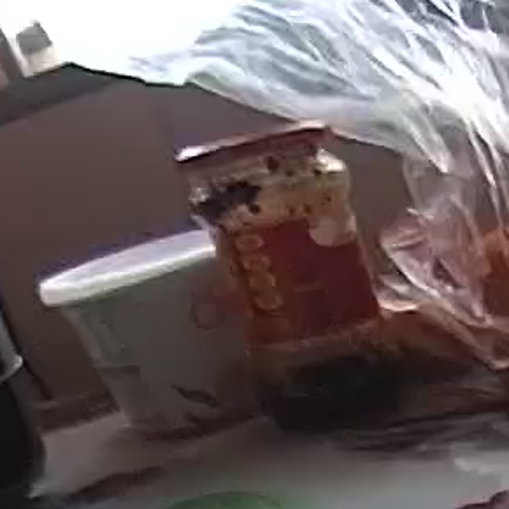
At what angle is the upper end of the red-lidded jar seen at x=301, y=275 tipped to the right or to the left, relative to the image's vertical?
15 deg to the left
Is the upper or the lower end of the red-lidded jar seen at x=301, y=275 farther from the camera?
the lower end
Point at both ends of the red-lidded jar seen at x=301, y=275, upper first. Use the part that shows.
x=261, y=132 and x=338, y=421
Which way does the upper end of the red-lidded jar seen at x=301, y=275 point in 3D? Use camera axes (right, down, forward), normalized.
(-0.23, -0.96, -0.13)
